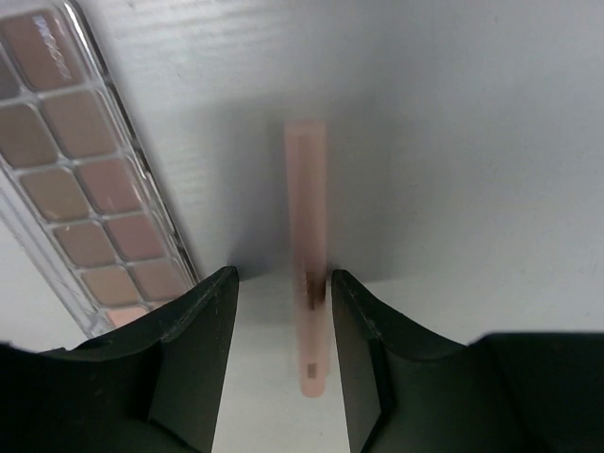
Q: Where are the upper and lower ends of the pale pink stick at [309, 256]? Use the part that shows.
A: [306, 121] and [312, 396]
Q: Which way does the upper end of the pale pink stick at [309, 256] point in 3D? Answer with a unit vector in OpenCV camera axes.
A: x=-0.03, y=-0.86, z=-0.51
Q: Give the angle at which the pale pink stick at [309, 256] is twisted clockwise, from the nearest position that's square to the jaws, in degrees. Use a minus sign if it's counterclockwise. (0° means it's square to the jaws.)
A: -2
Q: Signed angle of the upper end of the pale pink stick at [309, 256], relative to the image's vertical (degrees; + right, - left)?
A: -1
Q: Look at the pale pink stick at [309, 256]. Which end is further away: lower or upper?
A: lower
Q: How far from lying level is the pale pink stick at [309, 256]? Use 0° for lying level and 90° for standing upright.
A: 2°
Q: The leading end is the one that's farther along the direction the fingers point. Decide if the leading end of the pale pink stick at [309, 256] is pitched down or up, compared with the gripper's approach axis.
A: up
